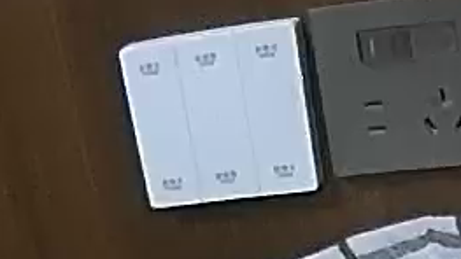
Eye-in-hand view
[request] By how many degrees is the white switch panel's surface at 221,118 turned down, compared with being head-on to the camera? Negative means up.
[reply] 16
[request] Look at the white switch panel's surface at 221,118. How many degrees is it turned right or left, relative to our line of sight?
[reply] 18 degrees left
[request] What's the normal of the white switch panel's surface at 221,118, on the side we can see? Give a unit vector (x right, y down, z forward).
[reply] x=-0.29, y=0.27, z=-0.92
